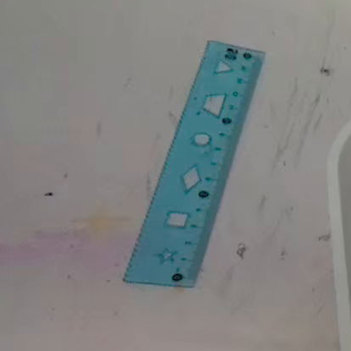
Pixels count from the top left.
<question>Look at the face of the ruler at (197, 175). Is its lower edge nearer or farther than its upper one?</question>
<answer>Nearer.</answer>
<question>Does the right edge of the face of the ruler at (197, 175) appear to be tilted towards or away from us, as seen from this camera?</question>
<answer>Towards.</answer>
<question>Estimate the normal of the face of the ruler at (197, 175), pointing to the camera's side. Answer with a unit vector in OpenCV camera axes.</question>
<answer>x=-0.24, y=-0.51, z=-0.83</answer>
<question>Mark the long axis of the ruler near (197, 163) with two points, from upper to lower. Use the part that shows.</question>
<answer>(234, 43) and (159, 287)</answer>
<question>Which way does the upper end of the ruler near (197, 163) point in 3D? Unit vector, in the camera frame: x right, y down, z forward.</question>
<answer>x=0.25, y=-0.85, z=0.46</answer>
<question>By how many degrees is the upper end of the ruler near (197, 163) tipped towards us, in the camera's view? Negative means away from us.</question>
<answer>-29</answer>
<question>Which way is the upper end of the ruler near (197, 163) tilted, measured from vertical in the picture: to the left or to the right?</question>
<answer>Right.</answer>
